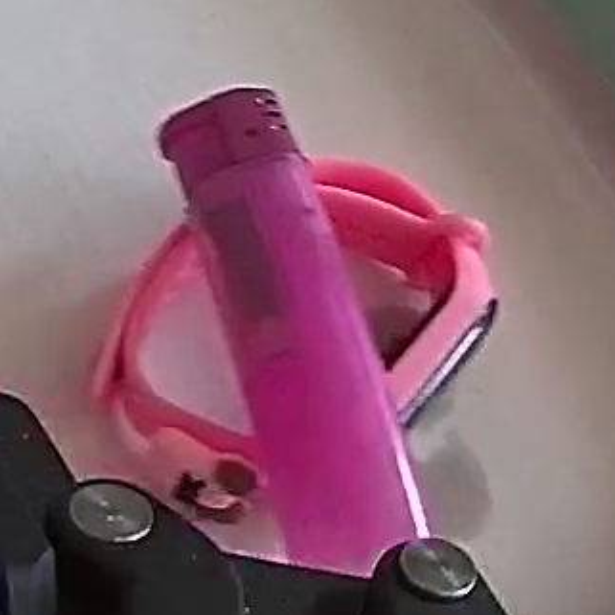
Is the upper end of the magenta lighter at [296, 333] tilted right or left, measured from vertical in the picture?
Left.
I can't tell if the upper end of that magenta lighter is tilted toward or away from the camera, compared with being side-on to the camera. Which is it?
Away.
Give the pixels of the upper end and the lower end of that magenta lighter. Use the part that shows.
[213, 95] and [360, 575]
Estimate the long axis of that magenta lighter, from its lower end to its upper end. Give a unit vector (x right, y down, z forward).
(-0.33, -0.85, 0.41)
